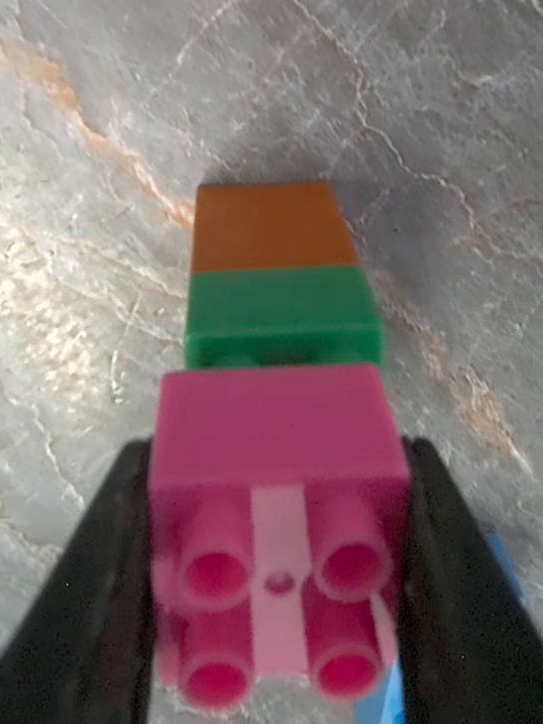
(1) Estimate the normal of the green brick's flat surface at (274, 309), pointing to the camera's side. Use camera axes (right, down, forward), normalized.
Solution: (-0.01, -0.81, -0.59)
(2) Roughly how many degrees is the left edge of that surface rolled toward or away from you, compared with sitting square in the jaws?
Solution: Away from me by 1°.
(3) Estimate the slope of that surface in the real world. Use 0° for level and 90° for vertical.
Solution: 89°.
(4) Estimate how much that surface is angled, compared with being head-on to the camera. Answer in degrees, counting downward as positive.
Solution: -58
